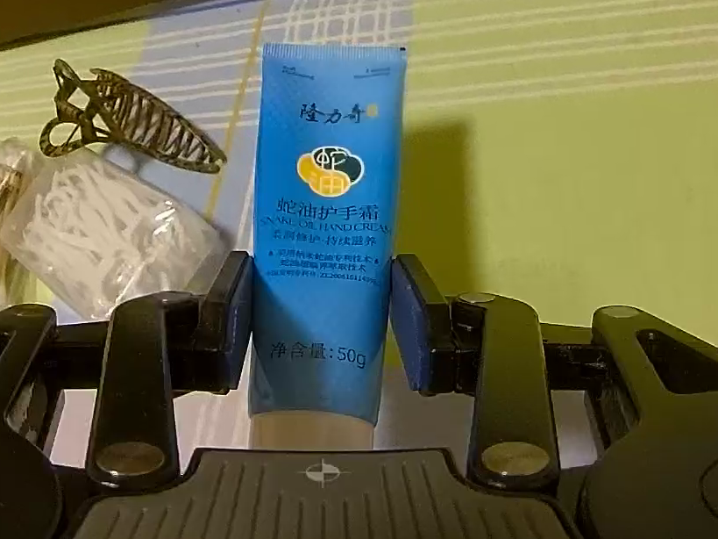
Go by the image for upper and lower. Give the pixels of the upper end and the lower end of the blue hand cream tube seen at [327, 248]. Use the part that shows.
[344, 44] and [309, 451]

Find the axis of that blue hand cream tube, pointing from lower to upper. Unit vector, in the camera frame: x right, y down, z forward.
(0.08, -1.00, 0.02)

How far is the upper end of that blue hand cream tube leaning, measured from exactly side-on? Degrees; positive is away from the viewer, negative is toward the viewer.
3

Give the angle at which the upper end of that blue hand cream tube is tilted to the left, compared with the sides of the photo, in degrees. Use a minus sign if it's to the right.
-5

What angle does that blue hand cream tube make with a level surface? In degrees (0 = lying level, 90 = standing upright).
17 degrees

